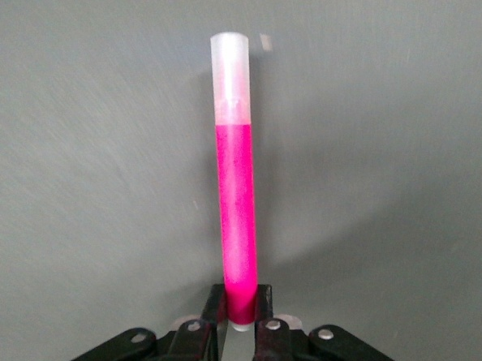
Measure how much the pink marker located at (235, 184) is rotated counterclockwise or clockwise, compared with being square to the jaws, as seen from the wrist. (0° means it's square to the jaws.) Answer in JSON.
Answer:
{"direction": "CCW", "degrees": 1}
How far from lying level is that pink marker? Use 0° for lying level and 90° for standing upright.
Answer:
4 degrees.
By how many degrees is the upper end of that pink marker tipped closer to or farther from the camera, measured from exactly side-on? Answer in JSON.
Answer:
{"direction": "closer", "degrees": 5}
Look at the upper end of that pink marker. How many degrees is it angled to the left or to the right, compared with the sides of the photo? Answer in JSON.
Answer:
{"direction": "left", "degrees": 3}
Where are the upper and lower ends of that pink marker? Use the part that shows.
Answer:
(229, 32) and (242, 329)
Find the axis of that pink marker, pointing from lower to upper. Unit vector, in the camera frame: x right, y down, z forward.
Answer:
(-0.04, -1.00, -0.06)
